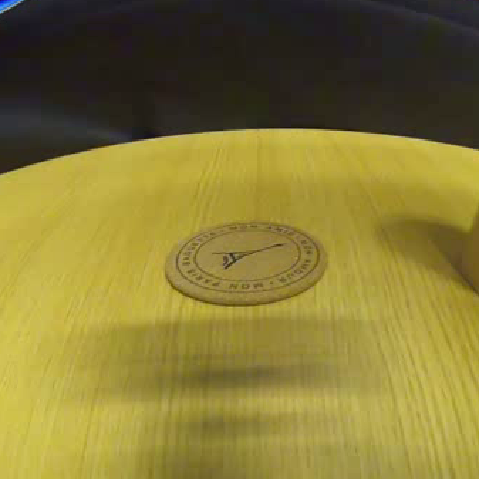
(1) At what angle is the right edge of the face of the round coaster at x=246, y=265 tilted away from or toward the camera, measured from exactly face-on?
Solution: Toward by 3 deg.
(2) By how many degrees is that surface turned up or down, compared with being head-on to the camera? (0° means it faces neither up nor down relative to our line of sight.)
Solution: Up by 55 deg.
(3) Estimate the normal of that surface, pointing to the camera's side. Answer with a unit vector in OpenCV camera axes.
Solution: (-0.04, -0.85, -0.52)
